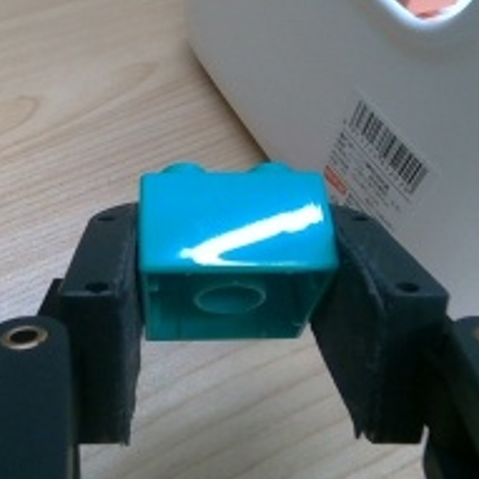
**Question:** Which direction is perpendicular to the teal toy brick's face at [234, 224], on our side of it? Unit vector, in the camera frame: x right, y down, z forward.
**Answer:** [0.11, -0.46, -0.88]

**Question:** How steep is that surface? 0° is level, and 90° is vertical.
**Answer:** 6 degrees

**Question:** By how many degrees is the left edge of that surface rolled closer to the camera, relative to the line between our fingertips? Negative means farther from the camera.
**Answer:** 0

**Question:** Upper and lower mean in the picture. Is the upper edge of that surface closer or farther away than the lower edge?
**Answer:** Farther away

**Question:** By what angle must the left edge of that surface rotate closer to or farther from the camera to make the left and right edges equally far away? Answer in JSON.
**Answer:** {"turn": "farther", "degrees": 7}

